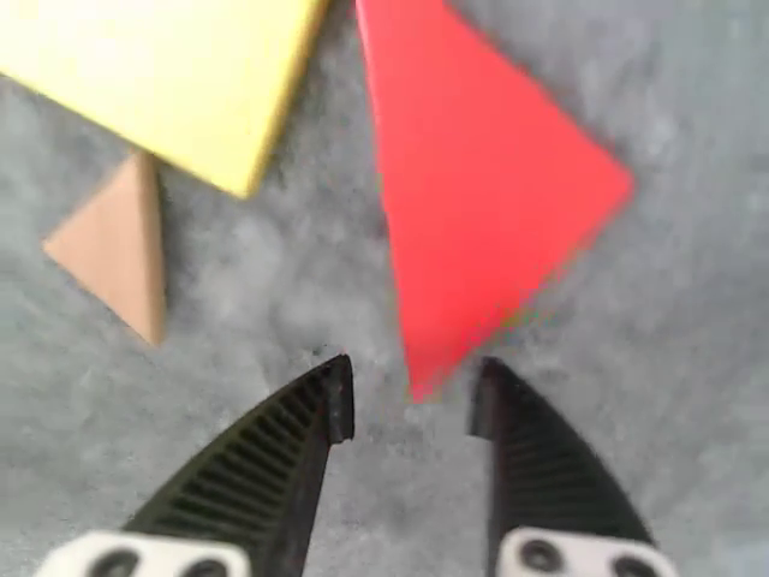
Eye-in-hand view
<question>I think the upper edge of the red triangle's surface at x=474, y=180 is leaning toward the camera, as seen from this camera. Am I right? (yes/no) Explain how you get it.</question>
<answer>Normal (right, down, forward): [-0.15, 0.44, -0.88]
Result: Yes</answer>
